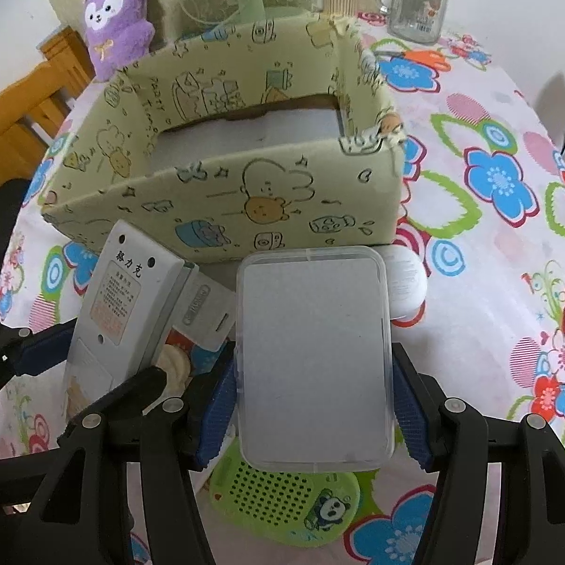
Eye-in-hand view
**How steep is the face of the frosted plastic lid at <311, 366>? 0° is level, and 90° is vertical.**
5°

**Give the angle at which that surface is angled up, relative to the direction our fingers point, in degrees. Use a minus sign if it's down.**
30

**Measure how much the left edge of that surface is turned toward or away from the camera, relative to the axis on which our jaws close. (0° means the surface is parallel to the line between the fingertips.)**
6° away from the camera

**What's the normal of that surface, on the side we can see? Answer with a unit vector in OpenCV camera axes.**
x=-0.20, y=-0.23, z=-0.95

